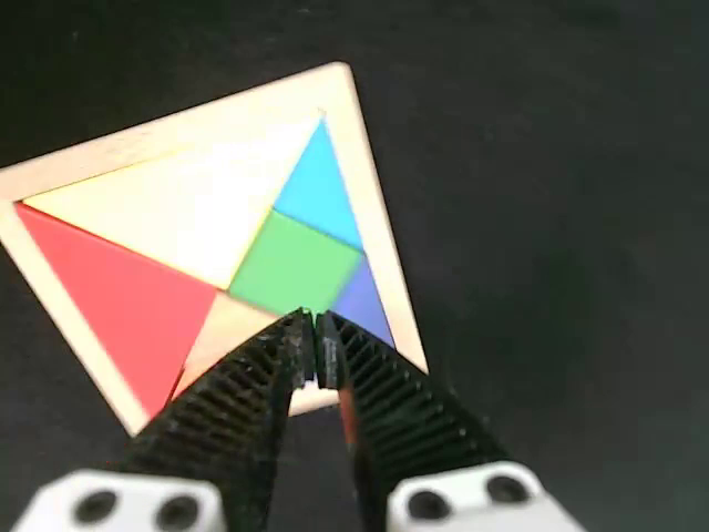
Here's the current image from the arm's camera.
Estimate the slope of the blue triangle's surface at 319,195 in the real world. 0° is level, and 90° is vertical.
1 degree.
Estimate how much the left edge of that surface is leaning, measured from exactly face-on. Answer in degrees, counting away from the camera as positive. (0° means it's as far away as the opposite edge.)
-7
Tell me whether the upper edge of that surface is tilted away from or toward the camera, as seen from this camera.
Toward.
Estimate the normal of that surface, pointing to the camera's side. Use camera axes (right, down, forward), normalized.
(0.18, 0.42, -0.89)
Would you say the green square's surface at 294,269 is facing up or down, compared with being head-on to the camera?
Down.
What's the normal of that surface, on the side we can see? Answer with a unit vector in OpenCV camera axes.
(0.18, 0.43, -0.88)
